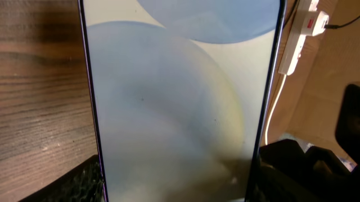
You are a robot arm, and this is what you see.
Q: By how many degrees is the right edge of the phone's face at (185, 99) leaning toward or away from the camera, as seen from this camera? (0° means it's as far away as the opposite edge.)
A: 0 degrees.
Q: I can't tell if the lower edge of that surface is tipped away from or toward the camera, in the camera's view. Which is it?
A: Away.
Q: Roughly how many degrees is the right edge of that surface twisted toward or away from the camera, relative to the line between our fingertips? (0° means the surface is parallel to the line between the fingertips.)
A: Toward by 2 degrees.
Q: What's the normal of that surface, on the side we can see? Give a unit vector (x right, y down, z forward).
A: [-0.03, 0.34, -0.94]
